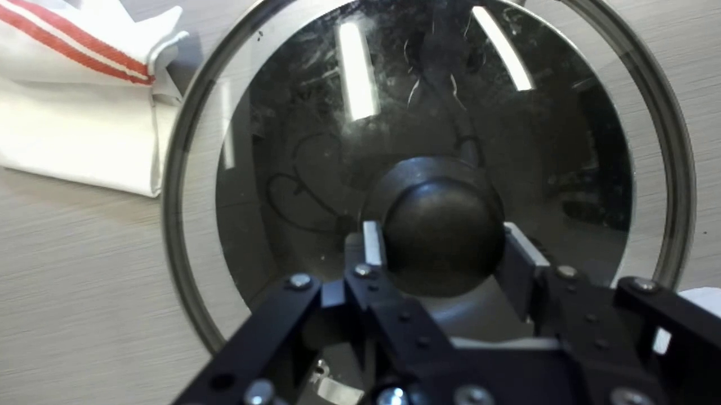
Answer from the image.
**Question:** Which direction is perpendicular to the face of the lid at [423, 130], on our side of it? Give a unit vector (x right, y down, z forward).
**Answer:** x=-0.01, y=0.09, z=-1.00

